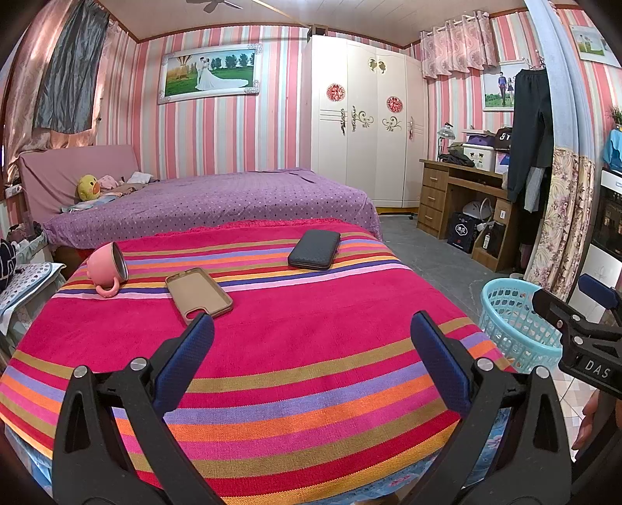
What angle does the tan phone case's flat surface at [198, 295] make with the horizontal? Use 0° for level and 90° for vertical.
2°
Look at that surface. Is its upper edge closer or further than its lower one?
further
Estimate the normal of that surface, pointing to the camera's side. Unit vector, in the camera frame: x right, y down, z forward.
(0.00, -0.91, -0.42)
